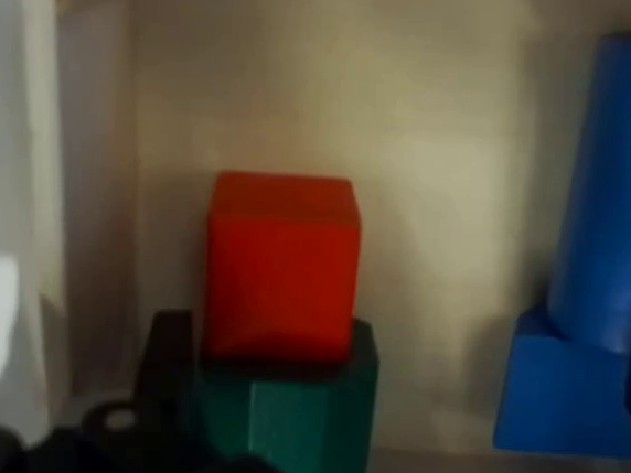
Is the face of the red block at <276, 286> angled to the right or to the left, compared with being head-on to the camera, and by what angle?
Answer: 2 deg to the right
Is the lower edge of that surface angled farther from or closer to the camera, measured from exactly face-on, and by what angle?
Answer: 20 deg farther from the camera
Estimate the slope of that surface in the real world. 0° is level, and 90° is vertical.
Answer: 4 deg
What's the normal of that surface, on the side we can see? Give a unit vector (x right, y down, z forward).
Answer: x=0.07, y=0.29, z=-0.95
